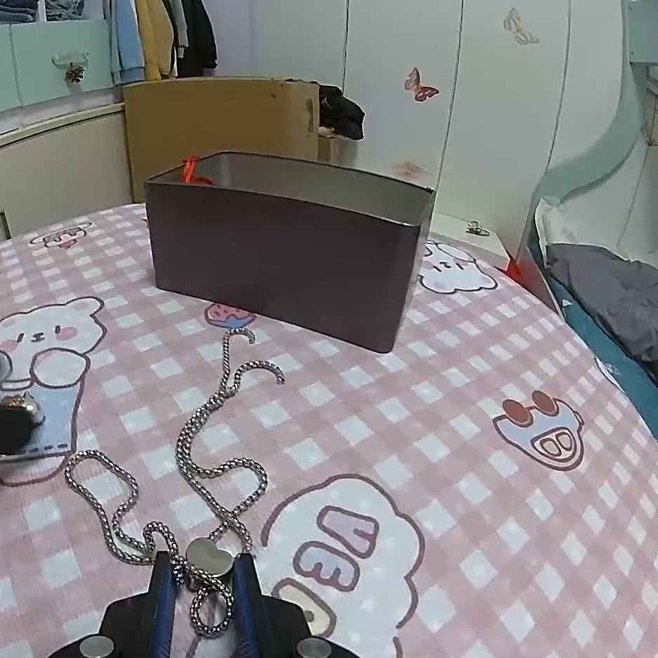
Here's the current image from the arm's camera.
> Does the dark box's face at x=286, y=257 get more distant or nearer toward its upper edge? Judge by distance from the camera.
Nearer.
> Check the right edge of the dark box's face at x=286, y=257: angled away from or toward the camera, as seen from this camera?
Toward the camera.
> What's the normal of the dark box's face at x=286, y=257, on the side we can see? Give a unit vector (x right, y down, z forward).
(-0.31, 0.48, -0.82)
